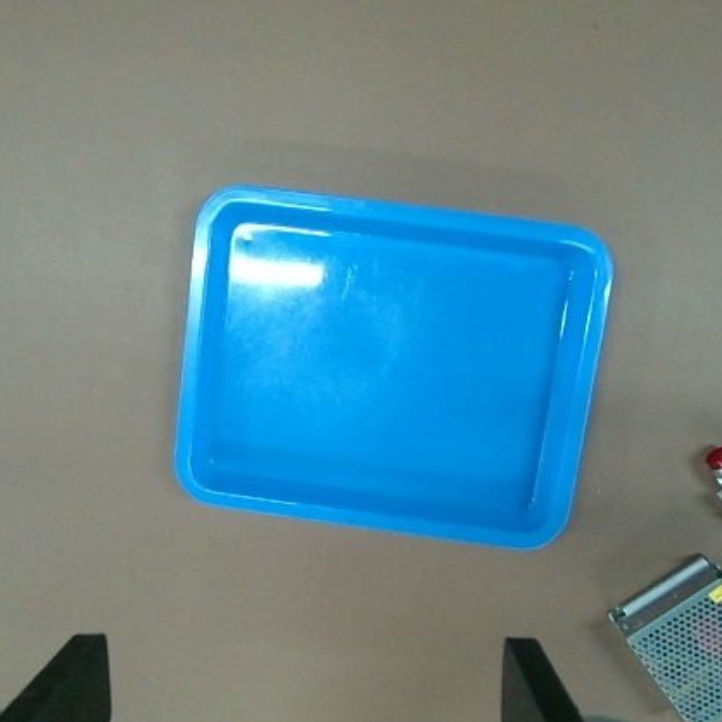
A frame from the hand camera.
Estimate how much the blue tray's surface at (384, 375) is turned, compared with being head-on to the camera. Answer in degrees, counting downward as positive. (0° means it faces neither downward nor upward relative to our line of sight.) 4
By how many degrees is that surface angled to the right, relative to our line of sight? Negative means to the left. 0
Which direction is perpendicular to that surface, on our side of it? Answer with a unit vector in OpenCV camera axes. [-0.03, 0.05, -1.00]
